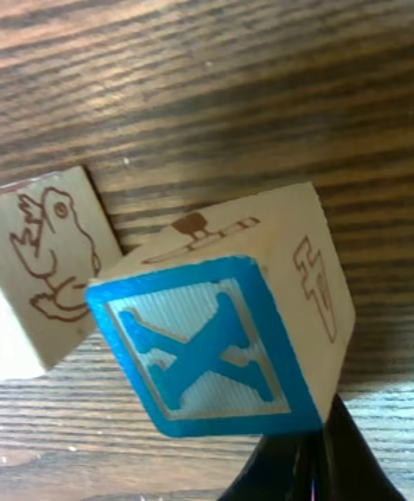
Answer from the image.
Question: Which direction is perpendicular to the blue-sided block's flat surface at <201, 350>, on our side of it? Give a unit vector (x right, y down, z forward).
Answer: (-0.40, 0.40, -0.82)

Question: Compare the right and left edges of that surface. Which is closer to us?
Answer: Right.

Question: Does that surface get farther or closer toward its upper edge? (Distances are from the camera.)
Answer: Closer.

